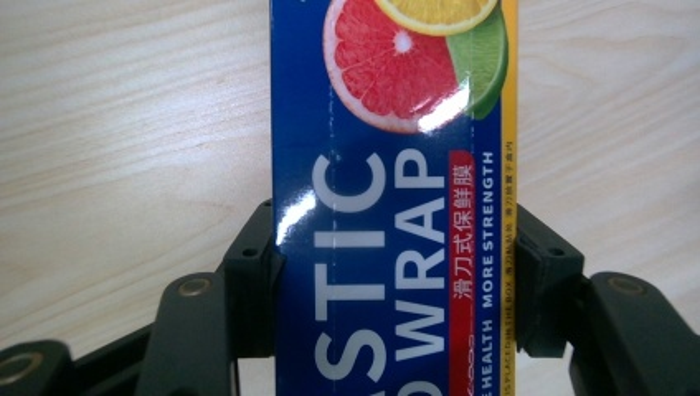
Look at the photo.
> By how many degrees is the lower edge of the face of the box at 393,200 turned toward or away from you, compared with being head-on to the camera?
2° away from me
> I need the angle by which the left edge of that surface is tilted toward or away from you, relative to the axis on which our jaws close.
2° toward me
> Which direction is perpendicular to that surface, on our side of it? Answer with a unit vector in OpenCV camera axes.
x=0.04, y=0.02, z=-1.00
